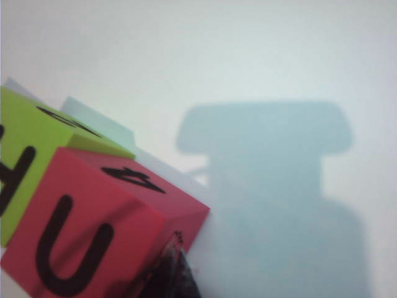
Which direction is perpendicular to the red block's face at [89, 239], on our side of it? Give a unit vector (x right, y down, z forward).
[-0.29, -0.15, -0.94]
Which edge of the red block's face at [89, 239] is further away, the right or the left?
The left edge.
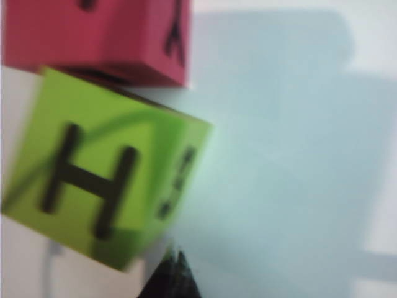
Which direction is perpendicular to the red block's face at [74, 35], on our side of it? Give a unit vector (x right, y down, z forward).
[-0.21, 0.08, -0.97]
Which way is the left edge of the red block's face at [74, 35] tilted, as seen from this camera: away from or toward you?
Away from me.
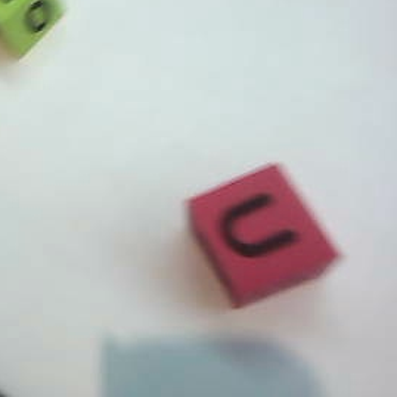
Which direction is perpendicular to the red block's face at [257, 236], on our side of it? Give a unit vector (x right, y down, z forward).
[0.01, -0.27, -0.96]
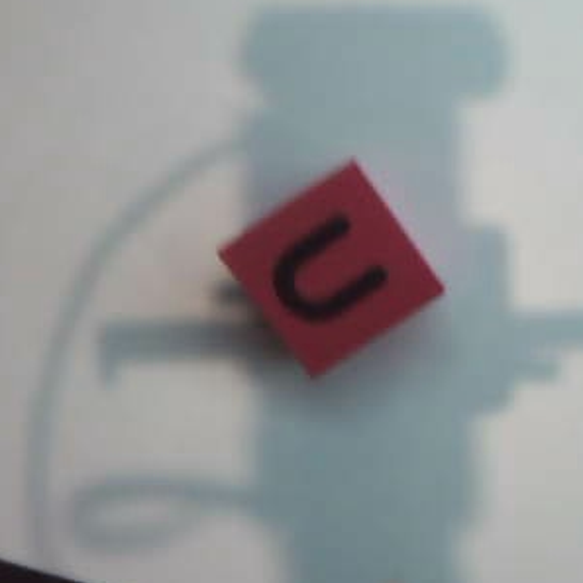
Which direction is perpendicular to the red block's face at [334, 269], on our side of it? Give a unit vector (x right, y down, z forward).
[-0.09, 0.08, -0.99]
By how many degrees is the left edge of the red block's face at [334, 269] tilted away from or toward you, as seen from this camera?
2° away from me.
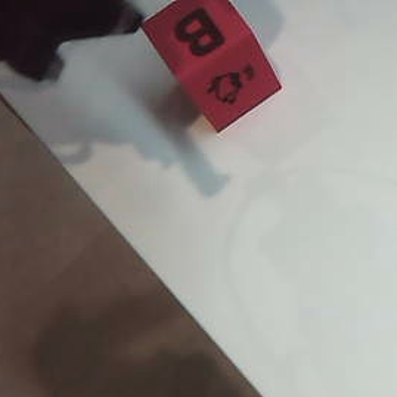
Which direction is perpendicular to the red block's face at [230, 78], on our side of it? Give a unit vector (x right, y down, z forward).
[0.38, 0.68, -0.62]
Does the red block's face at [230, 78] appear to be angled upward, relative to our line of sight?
No.
